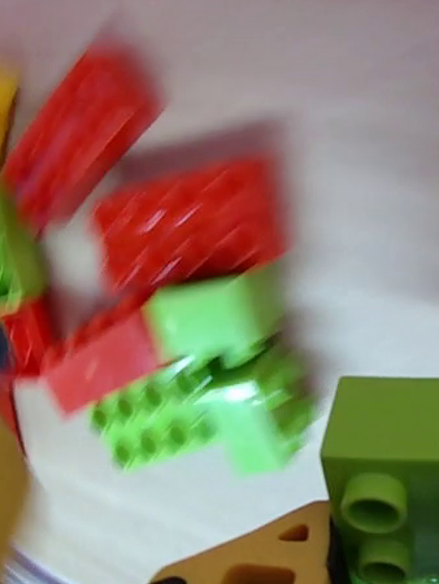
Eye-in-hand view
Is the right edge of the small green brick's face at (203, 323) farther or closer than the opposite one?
Closer.

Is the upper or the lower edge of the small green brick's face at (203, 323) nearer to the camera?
The upper edge.

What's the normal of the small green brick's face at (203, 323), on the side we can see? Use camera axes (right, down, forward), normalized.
(-0.42, 0.26, -0.87)

